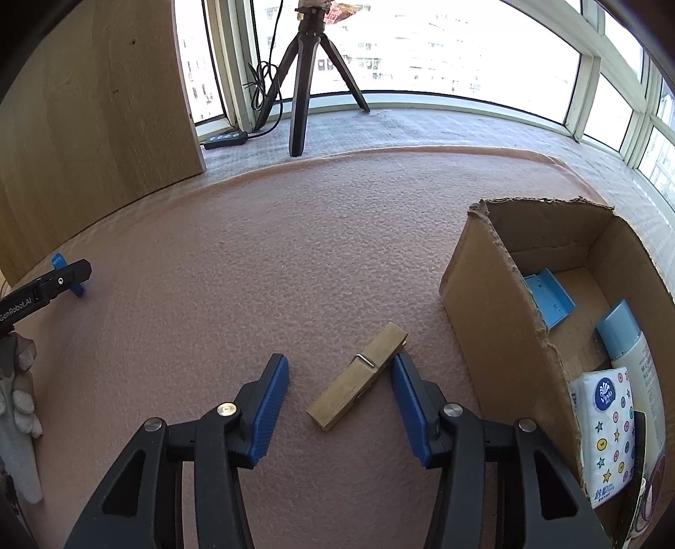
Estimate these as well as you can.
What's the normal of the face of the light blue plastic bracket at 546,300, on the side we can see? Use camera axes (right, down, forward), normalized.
x=0.11, y=-0.67, z=-0.74
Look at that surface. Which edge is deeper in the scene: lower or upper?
upper
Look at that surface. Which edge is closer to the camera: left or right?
left
